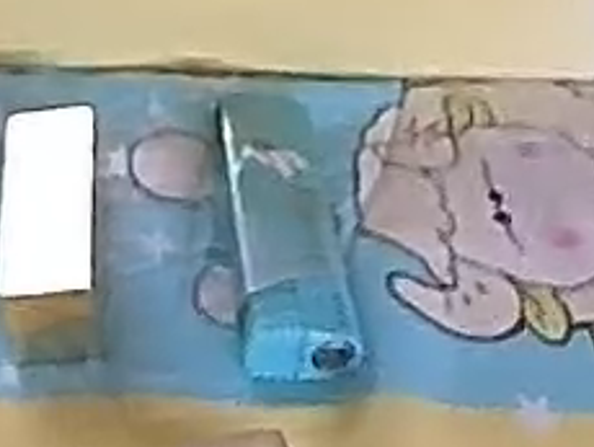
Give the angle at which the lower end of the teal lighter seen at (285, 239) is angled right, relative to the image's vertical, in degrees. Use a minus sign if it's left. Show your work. Ends: lower (314, 391); upper (257, 86)
Result: 10
